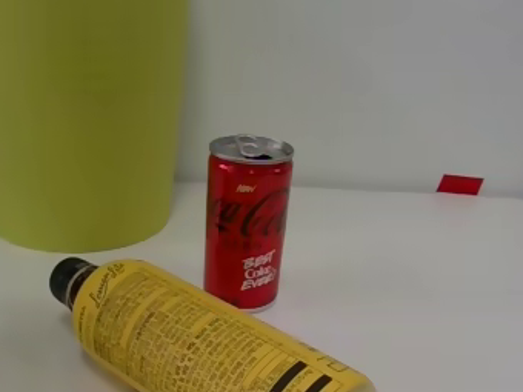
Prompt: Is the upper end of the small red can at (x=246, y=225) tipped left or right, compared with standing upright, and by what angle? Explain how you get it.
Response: Ends: upper (x=255, y=136); lower (x=236, y=309)
Axis, lower to upper (right, down, forward): [0.11, -0.93, -0.34]
Up: [0.09, -0.93, -0.35]
Result: Right by 1 degree

